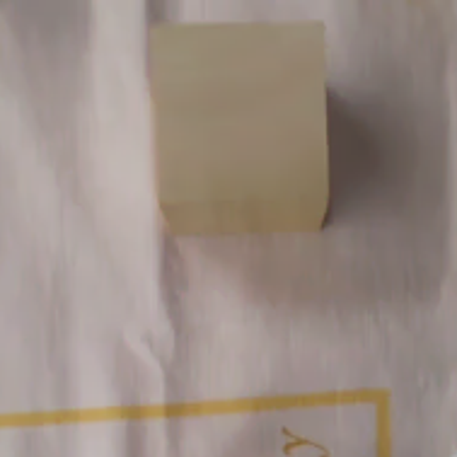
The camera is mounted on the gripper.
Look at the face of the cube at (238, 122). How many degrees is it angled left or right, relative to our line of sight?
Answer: Left by 2°
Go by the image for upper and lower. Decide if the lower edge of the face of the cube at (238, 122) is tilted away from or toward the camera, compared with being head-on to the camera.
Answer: Toward the camera
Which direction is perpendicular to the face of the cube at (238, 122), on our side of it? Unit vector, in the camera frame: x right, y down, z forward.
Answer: x=-0.03, y=-0.17, z=-0.98
